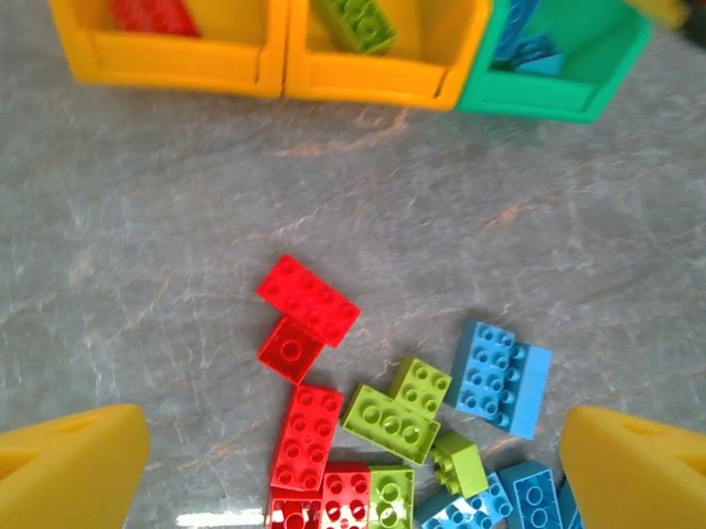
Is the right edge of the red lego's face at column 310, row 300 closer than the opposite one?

no

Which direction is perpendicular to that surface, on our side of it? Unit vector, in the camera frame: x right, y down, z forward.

x=0.25, y=-0.07, z=-0.97

